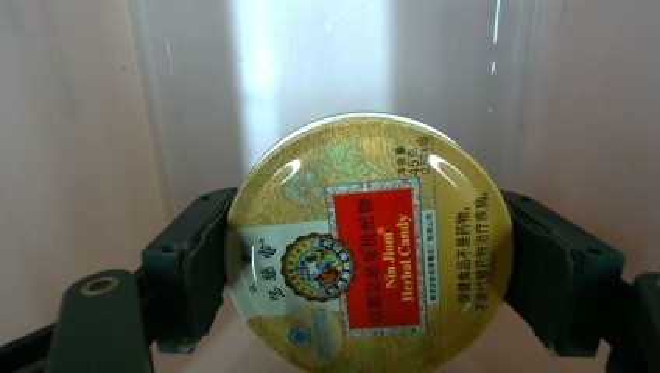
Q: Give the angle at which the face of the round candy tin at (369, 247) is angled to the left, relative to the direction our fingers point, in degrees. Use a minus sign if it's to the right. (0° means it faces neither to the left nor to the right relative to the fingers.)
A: 2
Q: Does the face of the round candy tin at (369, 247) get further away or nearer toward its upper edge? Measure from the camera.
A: nearer
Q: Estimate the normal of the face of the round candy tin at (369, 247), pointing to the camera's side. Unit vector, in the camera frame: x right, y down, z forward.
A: (-0.03, 0.23, -0.97)
